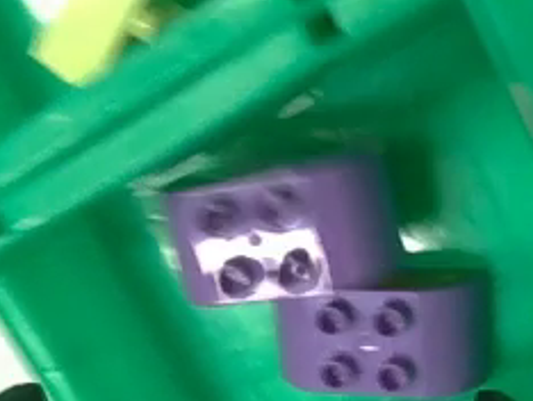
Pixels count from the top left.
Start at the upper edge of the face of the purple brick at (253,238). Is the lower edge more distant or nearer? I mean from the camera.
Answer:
more distant
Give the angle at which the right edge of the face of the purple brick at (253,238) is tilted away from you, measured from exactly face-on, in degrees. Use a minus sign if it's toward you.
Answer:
-23
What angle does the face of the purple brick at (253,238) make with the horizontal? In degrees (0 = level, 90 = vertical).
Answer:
2°
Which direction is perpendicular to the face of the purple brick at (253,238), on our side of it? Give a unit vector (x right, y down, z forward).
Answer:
x=-0.36, y=0.25, z=-0.90
